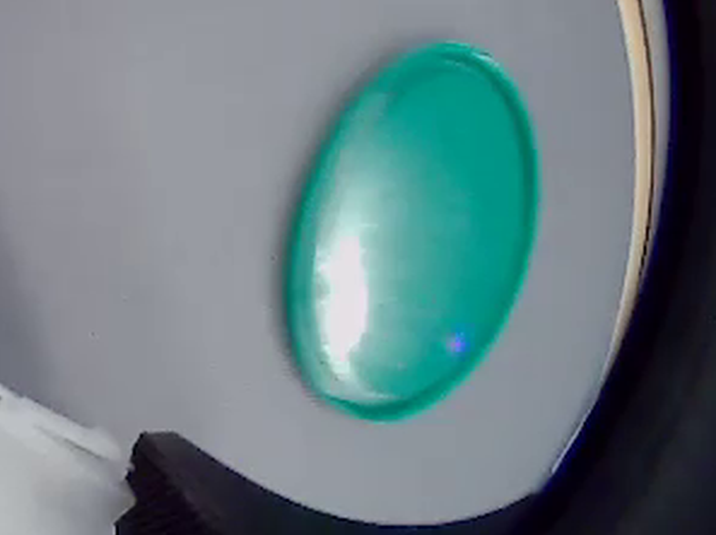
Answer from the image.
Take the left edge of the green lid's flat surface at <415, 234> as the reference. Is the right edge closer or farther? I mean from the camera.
Farther
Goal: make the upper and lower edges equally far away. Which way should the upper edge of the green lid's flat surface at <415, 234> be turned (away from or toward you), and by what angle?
Turn it 6° away from me
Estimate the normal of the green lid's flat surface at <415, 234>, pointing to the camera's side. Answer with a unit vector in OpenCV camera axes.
[0.52, 0.13, -0.84]
